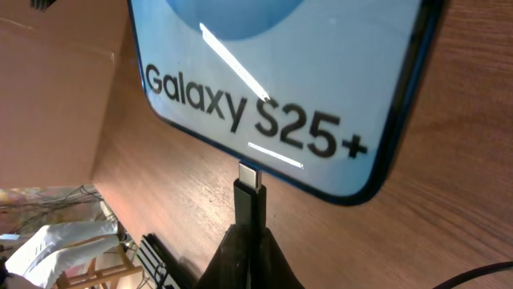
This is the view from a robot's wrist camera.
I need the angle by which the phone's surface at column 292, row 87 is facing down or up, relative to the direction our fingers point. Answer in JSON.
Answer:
{"direction": "up", "degrees": 1}
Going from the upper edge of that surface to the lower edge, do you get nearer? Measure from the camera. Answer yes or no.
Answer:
No
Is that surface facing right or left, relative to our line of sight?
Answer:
Left
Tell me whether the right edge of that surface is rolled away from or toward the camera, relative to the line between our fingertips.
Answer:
Toward
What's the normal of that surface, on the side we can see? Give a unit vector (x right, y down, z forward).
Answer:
[-0.64, 0.31, -0.71]
